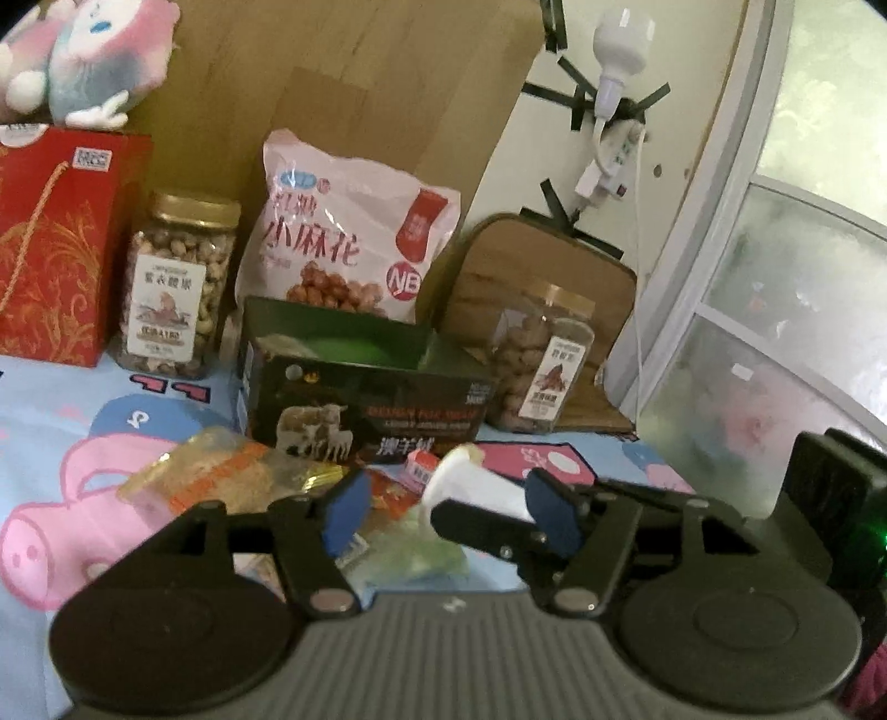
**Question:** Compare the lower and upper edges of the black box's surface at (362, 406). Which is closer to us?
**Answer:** Upper.

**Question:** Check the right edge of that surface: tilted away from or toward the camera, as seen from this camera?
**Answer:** Away.

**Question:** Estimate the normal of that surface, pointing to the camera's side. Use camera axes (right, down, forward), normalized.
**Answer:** [0.50, 0.41, -0.76]

